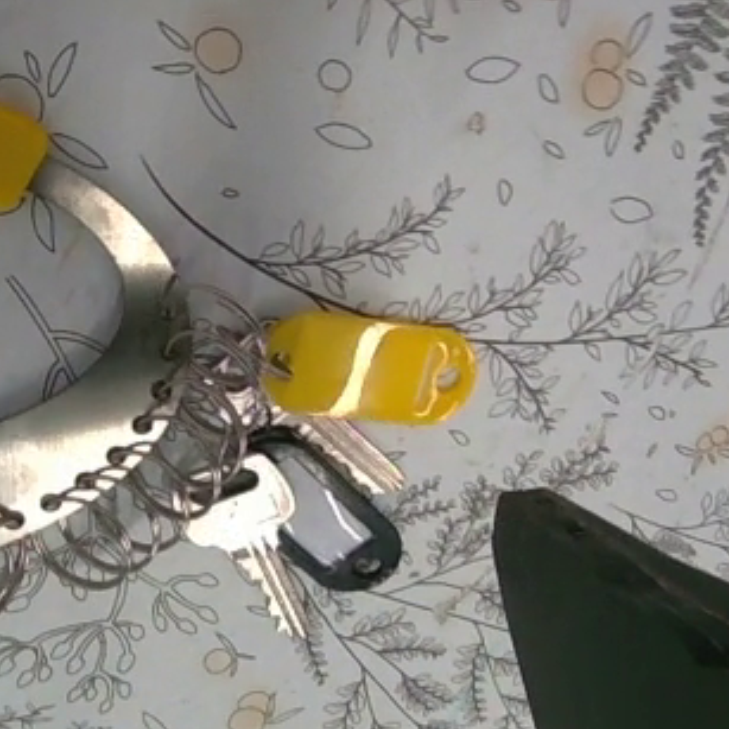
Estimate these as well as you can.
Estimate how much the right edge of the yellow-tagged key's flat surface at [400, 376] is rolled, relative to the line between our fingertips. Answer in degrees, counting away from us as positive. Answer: 22
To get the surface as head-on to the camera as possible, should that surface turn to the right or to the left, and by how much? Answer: turn it 33° left
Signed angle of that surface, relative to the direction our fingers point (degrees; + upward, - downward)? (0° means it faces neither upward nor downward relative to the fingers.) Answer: 34
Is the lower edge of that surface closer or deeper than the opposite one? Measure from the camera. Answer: deeper
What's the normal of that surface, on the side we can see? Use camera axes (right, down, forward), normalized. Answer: x=0.50, y=0.24, z=-0.83
